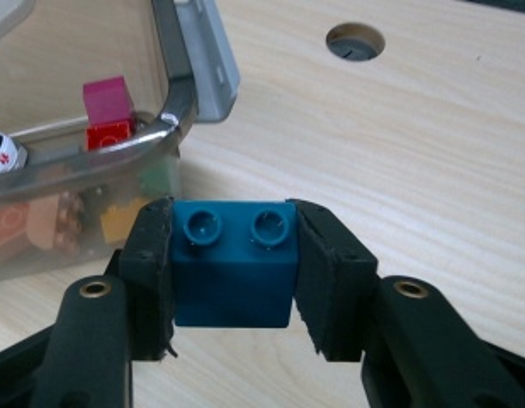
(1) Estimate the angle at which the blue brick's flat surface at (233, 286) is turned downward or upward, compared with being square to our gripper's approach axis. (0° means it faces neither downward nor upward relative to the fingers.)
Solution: downward by 8 degrees
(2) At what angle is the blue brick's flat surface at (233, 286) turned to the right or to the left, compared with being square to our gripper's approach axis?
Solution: to the left by 2 degrees
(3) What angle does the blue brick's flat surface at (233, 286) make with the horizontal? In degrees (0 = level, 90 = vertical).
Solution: 52 degrees
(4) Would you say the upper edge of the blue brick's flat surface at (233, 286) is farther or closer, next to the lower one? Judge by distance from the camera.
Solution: closer
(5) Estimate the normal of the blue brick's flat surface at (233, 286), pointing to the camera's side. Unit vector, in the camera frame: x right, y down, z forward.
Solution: x=0.11, y=0.44, z=-0.89
